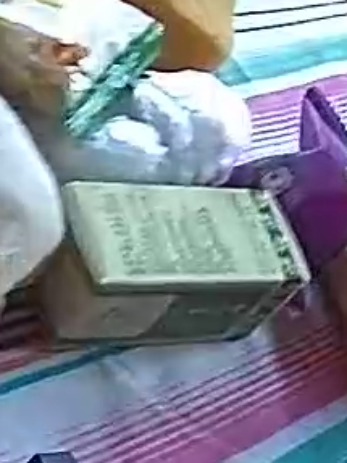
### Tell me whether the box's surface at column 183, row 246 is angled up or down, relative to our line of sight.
up

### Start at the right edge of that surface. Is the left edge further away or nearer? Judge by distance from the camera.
nearer

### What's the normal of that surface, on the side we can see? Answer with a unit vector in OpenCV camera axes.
x=0.50, y=-0.57, z=-0.65

